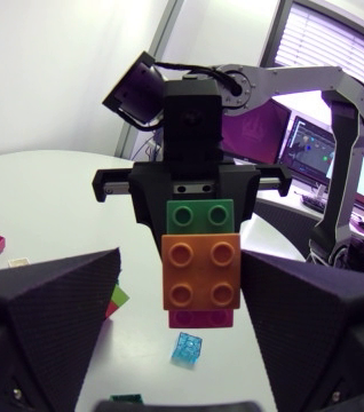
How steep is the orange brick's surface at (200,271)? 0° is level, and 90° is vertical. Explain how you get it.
Normal (right, down, forward): (-0.04, -0.03, -1.00)
Up: (0.31, -0.88, -0.36)
Result: 68 degrees.
